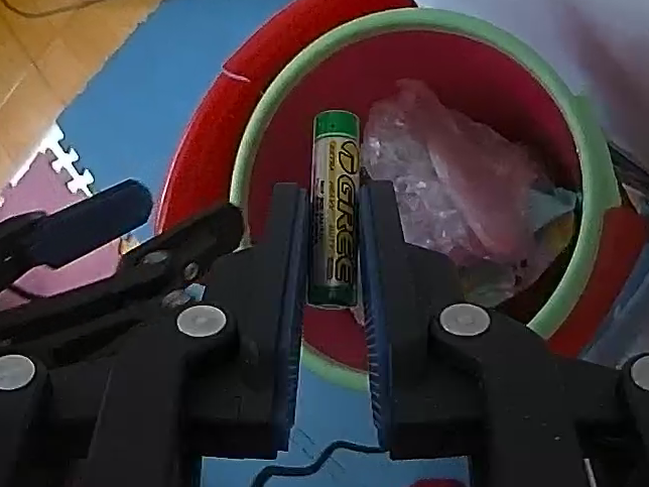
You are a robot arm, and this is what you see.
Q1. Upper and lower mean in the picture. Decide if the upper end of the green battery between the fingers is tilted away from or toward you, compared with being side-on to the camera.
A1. Away

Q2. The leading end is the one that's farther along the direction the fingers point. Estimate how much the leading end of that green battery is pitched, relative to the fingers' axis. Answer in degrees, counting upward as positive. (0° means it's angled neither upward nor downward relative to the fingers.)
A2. 37

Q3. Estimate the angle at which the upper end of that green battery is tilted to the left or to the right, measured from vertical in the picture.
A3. Right by 1 deg

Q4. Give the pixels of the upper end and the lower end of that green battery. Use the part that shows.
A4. (337, 111) and (333, 309)

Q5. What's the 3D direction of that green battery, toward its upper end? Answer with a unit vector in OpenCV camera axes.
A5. [0.03, -0.94, 0.33]

